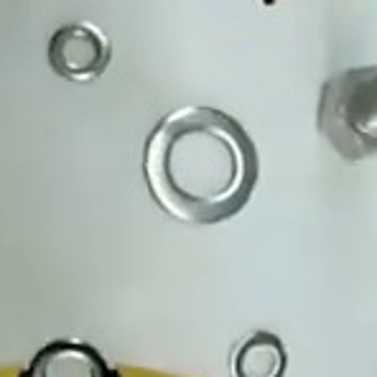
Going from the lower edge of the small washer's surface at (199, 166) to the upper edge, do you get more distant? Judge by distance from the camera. Yep
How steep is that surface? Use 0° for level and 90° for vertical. 0 deg
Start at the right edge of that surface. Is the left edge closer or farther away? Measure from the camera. Closer
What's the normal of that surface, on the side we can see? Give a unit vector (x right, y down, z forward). (0.27, -0.16, -0.95)
